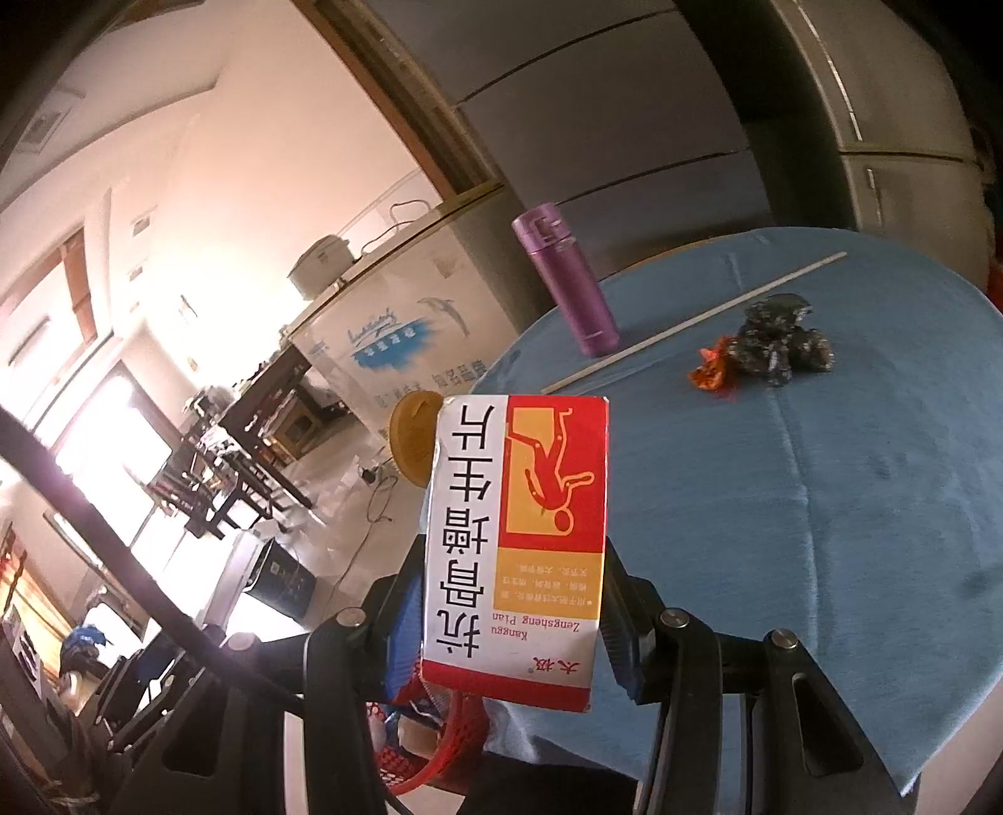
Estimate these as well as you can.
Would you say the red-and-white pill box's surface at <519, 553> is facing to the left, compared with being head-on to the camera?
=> Yes.
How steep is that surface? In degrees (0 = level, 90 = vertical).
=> 39 deg.
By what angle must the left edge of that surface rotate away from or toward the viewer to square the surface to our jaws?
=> Turn it toward the viewer by 15 deg.
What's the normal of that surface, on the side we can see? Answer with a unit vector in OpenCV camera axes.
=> (-0.26, -0.27, -0.93)
